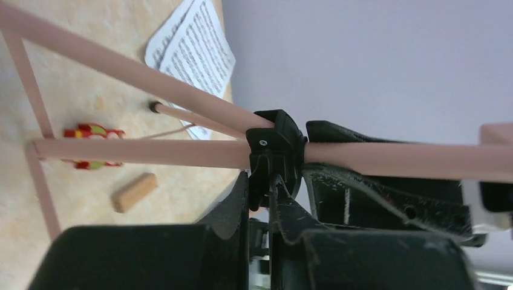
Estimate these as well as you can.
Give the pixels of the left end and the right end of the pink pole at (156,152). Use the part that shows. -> (33,148) and (250,155)
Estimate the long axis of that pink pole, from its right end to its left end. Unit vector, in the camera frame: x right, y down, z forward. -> x=-0.95, y=-0.02, z=0.33
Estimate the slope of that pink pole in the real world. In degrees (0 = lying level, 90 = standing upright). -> 89 degrees
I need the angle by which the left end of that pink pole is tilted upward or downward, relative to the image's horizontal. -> 2 degrees up
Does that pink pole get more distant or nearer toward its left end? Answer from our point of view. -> More distant
